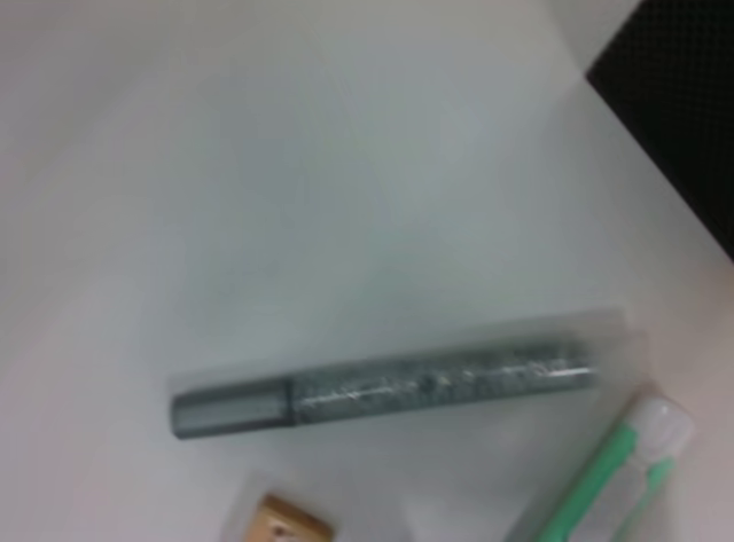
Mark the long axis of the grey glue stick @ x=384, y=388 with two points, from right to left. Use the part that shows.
x=595, y=358 and x=171, y=419

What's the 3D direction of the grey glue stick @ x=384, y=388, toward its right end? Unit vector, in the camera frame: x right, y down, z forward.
[0.99, -0.15, -0.04]

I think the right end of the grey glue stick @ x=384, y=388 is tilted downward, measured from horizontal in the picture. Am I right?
No

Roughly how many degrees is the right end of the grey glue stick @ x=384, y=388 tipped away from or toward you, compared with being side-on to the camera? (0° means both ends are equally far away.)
3° toward

